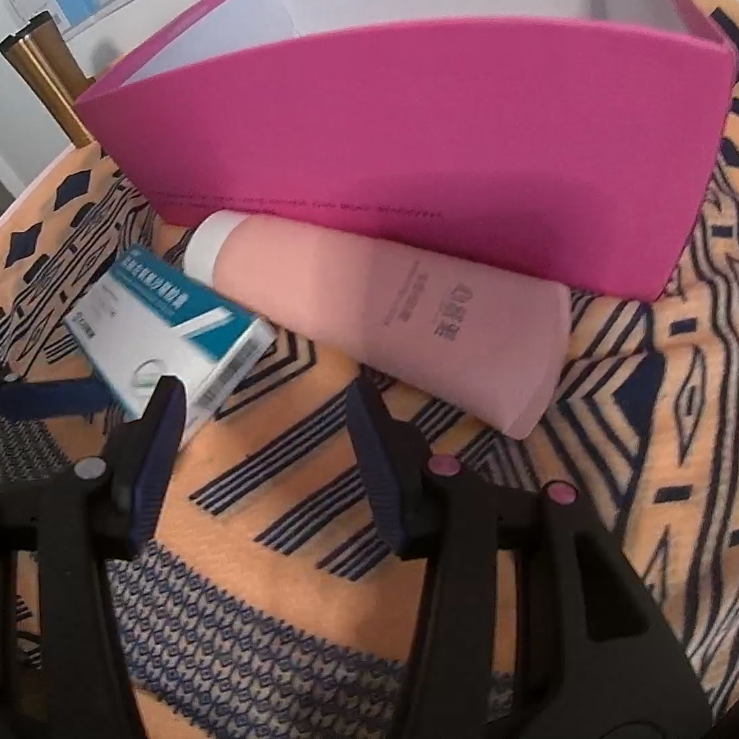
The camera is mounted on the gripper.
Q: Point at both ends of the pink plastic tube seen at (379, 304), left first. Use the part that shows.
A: (191, 235) and (562, 375)
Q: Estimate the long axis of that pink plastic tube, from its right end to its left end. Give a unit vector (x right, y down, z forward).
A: [-0.88, -0.40, 0.27]
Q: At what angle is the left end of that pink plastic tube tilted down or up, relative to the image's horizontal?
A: 21° up
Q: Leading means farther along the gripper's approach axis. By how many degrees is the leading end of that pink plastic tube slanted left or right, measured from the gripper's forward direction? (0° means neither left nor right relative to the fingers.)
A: 51° left
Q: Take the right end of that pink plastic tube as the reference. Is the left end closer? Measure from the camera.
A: no
